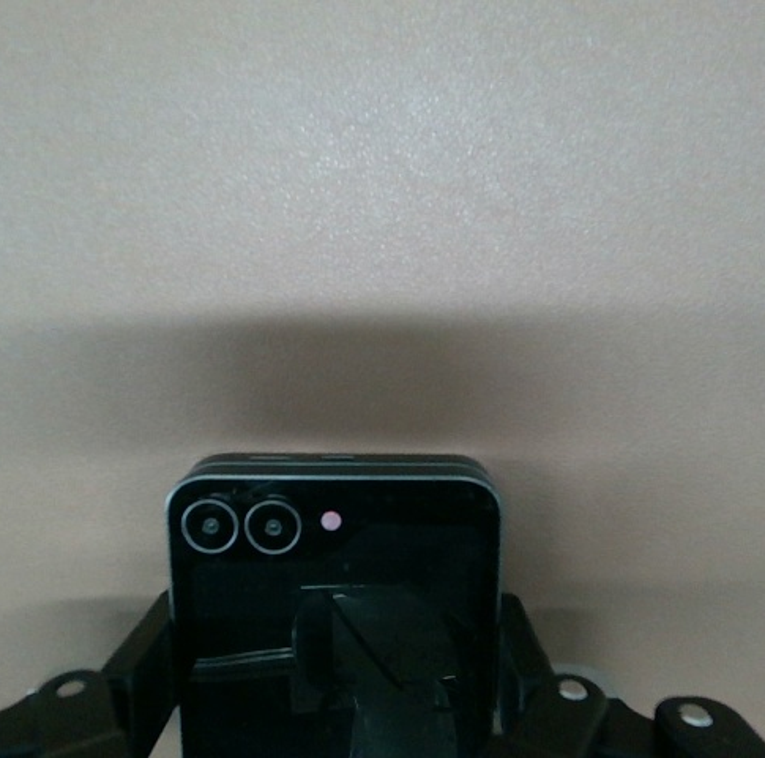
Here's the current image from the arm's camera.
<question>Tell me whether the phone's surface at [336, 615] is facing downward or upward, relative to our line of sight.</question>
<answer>Down</answer>
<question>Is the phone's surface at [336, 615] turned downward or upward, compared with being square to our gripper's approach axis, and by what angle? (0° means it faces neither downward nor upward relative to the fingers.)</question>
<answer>2 degrees down</answer>
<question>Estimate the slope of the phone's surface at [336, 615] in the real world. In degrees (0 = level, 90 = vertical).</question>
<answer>3 degrees</answer>
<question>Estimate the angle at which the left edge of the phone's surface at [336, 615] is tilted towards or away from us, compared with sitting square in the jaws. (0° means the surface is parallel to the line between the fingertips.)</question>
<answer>0 degrees</answer>
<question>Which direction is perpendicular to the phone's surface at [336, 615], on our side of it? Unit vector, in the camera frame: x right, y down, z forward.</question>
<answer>[0.01, 0.12, -0.99]</answer>
